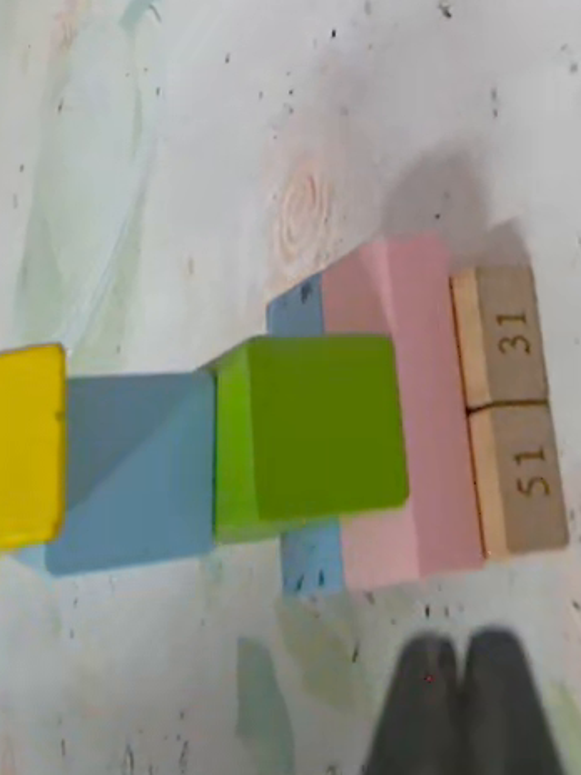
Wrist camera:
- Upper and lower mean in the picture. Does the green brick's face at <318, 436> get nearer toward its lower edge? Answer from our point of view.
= yes
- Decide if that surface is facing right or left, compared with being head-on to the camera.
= right
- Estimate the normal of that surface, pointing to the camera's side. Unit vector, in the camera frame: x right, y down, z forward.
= (0.41, -0.16, -0.90)
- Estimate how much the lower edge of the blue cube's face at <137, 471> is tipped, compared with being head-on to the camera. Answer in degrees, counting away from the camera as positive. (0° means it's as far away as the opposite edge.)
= 0
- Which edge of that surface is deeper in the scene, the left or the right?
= right
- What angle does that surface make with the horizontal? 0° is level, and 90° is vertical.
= 89 deg
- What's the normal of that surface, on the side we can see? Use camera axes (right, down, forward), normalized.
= (0.44, -0.06, -0.90)
